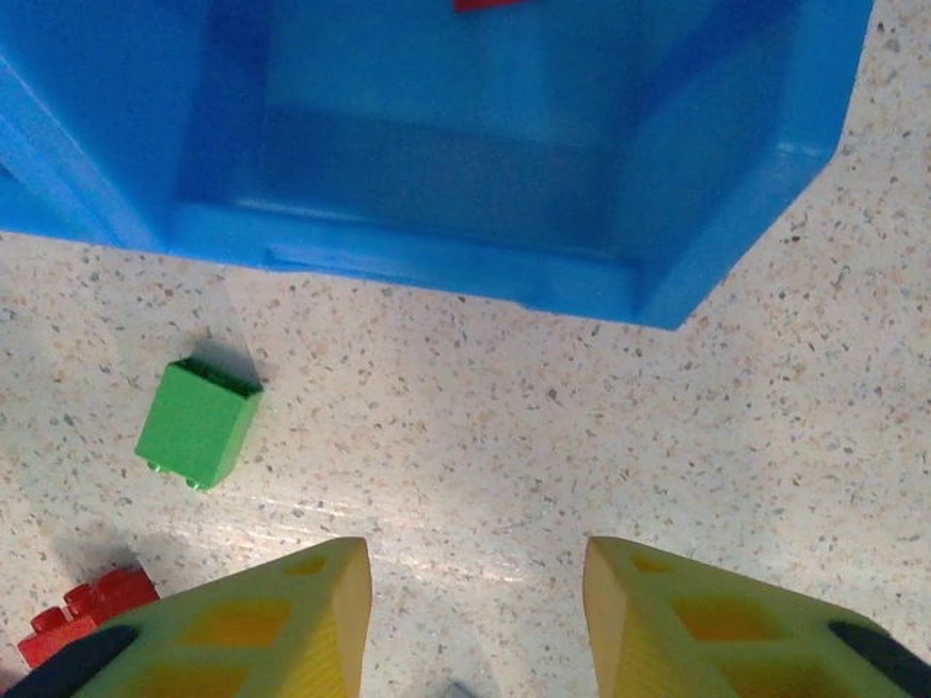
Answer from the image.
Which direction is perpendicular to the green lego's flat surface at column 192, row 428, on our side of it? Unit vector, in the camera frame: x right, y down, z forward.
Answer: (-0.04, 0.13, -0.99)
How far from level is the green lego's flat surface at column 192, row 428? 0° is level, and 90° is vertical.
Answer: 2 degrees
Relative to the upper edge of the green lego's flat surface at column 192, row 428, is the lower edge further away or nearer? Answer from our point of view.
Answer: further away
